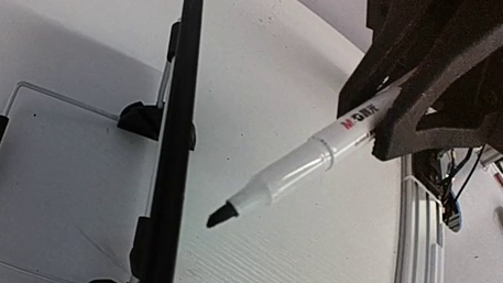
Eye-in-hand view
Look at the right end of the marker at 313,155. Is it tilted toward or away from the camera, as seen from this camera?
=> Away.
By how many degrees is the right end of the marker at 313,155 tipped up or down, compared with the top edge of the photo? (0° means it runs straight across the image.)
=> Up by 35 degrees.
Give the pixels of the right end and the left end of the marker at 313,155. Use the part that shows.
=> 417,79 and 207,226
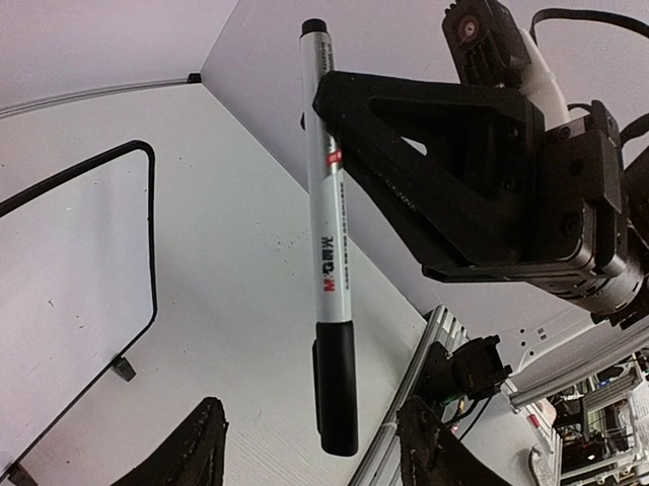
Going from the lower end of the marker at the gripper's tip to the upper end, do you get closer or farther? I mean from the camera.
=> Farther.
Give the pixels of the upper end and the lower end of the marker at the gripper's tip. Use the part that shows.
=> 311,19 and 342,456
